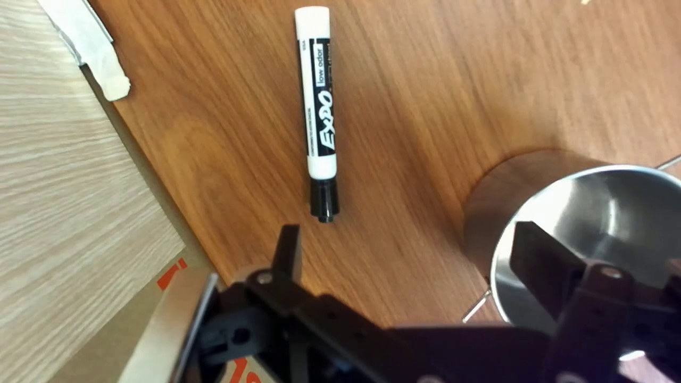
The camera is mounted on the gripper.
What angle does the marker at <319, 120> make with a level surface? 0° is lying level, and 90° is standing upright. 3 degrees.
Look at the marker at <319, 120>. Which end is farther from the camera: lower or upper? The lower end.
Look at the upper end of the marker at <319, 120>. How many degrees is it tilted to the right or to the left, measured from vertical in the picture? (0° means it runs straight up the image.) 4 degrees to the left.
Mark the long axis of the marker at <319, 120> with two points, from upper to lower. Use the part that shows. <311, 6> and <326, 222>
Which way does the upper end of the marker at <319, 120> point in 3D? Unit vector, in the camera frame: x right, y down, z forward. (-0.05, -0.95, -0.32)
